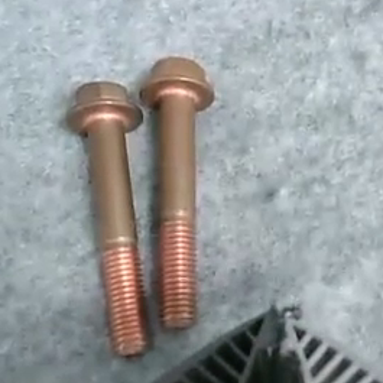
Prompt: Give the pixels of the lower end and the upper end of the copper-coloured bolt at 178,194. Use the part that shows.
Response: 178,328 and 178,58

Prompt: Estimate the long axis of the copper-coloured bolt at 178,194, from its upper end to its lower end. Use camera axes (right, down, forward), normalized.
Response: (0.00, 0.94, -0.34)

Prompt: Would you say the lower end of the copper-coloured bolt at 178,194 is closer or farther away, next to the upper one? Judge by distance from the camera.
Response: closer

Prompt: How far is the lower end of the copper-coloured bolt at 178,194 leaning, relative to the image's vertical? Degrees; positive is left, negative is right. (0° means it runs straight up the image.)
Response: 0

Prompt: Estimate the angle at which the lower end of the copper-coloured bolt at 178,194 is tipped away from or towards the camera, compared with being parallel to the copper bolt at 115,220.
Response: away from the camera by 2°

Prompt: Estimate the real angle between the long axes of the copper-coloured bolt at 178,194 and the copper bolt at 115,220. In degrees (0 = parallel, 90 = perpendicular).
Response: 8°

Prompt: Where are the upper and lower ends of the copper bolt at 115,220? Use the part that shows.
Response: 99,81 and 130,356

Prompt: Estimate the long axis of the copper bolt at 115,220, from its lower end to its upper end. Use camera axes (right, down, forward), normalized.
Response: (-0.13, -0.92, 0.37)

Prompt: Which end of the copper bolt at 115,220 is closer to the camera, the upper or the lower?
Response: the lower end

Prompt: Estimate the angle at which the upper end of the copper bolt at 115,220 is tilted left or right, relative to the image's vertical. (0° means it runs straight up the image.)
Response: left by 6°

